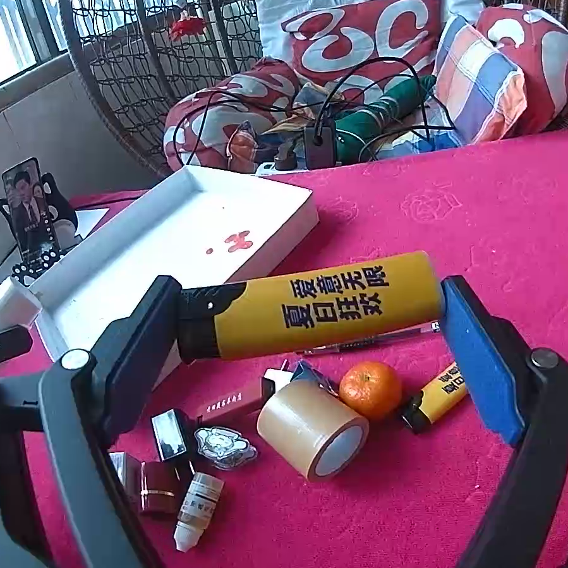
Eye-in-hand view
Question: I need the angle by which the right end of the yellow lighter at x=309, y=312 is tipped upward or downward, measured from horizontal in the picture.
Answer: Upward by 10 degrees.

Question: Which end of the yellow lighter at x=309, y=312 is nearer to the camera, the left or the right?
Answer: The left end.

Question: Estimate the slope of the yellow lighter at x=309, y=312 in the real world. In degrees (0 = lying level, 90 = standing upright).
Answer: 16 degrees.

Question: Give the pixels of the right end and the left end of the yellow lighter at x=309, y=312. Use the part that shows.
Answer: x=440, y=283 and x=177, y=330

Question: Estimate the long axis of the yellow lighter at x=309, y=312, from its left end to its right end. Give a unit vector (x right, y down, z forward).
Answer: x=0.98, y=-0.16, z=0.09

